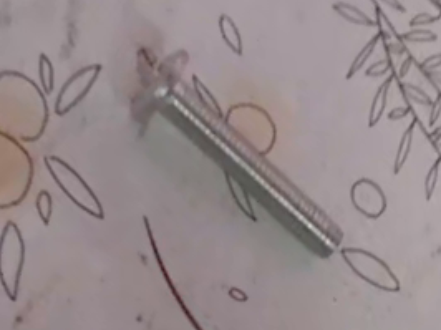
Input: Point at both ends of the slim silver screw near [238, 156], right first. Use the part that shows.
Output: [337, 250] and [134, 57]
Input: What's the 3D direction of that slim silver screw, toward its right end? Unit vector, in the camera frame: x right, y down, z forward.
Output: x=0.74, y=0.63, z=0.22
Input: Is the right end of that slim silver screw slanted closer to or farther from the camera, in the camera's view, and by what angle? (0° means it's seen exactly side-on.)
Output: 14° farther
